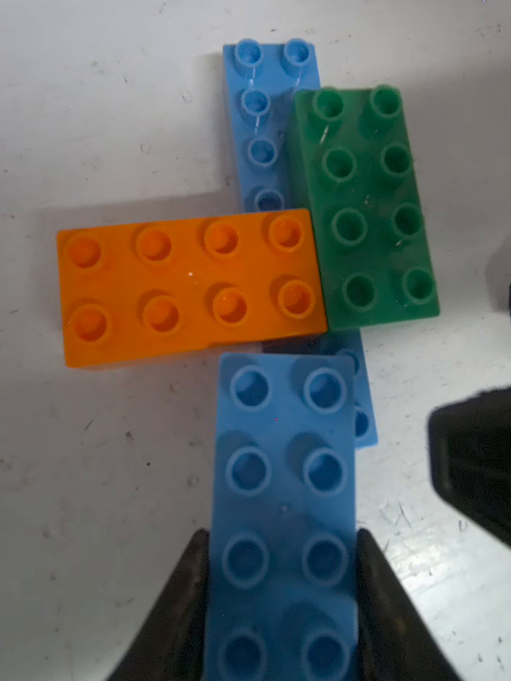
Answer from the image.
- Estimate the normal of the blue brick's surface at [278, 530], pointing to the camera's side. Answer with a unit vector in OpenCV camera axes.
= x=0.00, y=-0.19, z=-0.98
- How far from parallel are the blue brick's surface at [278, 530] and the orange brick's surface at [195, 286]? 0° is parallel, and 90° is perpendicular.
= 8 deg
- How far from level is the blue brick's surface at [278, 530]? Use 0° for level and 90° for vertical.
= 6 deg
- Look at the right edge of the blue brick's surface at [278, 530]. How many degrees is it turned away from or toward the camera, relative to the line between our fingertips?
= 4 deg away
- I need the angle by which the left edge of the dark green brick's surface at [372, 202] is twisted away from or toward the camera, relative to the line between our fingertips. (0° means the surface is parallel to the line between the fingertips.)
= 9 deg toward
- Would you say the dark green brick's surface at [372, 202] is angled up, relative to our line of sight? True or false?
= True
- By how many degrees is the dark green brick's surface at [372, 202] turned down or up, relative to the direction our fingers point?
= 36 deg up
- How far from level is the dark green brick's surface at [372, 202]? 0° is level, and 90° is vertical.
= 1 deg
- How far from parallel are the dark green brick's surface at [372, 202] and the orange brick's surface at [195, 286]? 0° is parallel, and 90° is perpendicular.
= 3 deg
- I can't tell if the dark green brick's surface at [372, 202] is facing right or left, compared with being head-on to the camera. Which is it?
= Right
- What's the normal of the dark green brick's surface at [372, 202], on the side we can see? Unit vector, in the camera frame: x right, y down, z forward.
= x=0.09, y=-0.12, z=-0.99
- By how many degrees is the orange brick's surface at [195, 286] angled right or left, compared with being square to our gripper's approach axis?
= 11 deg right
